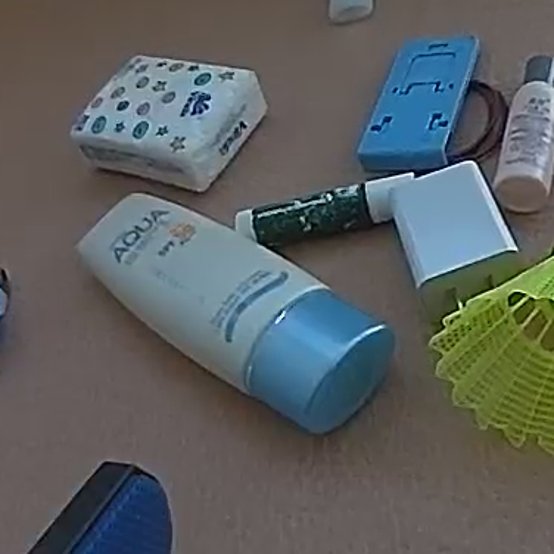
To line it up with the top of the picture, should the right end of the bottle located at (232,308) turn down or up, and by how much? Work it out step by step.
Ends: right (371,398); left (97,213)
Result: Turn it up by 34°.

